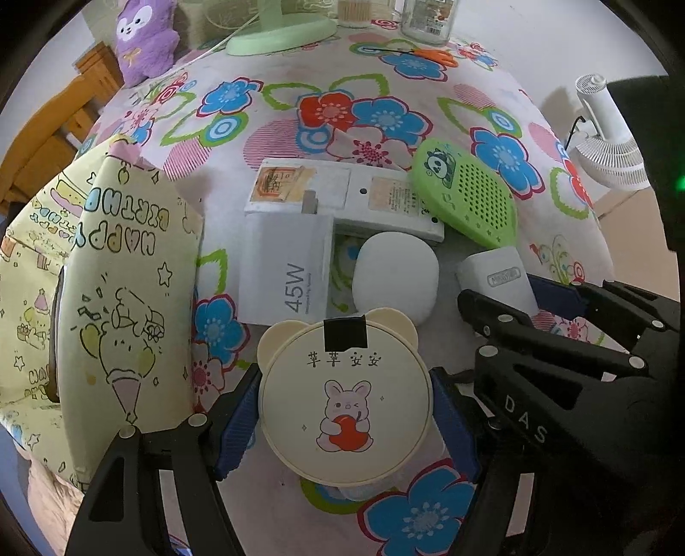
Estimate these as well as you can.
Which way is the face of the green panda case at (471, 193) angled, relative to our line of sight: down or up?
up

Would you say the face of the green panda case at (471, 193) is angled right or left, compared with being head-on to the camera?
right

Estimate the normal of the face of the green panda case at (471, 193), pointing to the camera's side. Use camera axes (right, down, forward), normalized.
(0.27, -0.24, -0.93)

